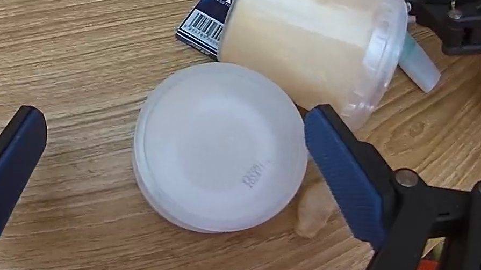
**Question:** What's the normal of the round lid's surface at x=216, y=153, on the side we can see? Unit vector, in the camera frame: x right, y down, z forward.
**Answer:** x=0.23, y=-0.17, z=-0.96

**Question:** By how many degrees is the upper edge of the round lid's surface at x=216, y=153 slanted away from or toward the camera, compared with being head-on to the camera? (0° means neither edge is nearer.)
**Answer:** 7° away from the camera.

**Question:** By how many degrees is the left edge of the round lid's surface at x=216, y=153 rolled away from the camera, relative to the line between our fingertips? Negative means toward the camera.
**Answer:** -2

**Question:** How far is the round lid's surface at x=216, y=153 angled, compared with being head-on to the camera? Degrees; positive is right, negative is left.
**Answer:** 9

